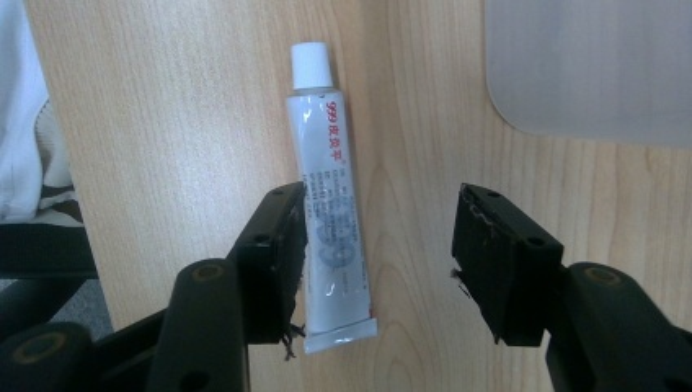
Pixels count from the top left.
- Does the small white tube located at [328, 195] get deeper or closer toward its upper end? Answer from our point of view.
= closer
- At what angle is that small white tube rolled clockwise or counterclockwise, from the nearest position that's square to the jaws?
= 6° counterclockwise
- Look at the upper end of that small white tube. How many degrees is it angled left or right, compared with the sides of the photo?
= 6° left
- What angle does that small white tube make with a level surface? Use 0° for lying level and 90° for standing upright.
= 5°
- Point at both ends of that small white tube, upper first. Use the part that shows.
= [311, 42] and [345, 348]
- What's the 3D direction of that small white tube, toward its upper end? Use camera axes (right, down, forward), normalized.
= (-0.09, -0.95, -0.30)
